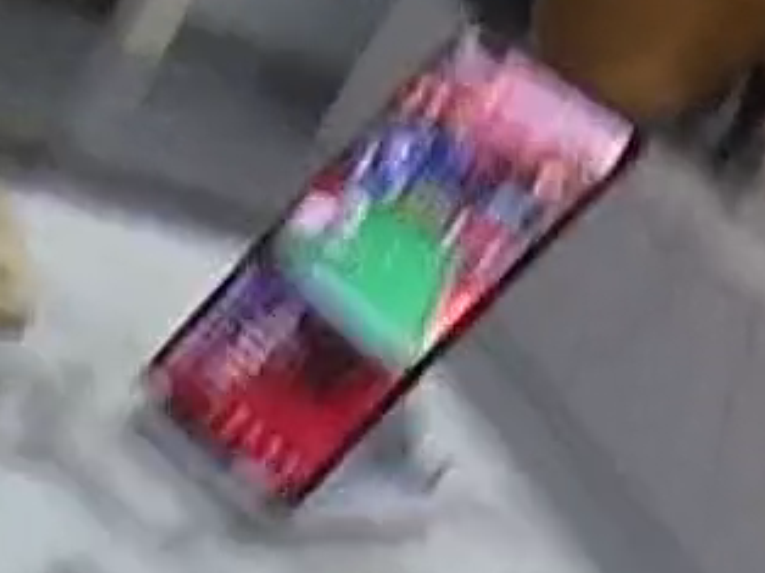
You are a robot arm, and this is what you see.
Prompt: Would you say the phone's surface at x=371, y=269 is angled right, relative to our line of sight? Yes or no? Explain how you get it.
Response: Normal (right, down, forward): (-0.39, -0.36, -0.85)
Result: No.

